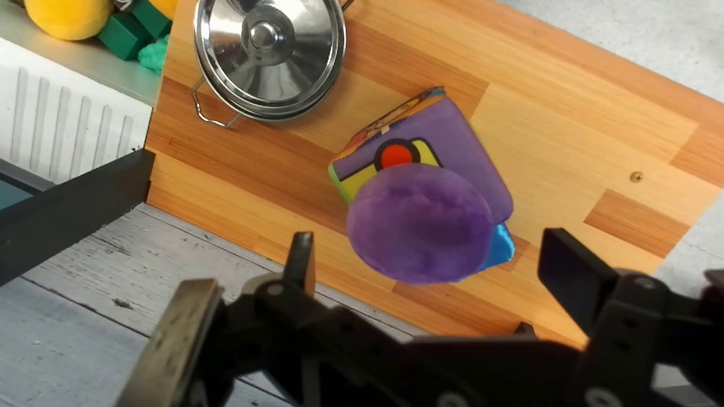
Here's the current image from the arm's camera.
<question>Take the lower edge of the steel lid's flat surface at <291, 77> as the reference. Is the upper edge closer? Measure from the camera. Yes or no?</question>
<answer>yes</answer>
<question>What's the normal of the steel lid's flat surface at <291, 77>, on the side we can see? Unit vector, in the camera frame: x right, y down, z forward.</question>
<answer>[-0.05, 0.45, -0.89]</answer>
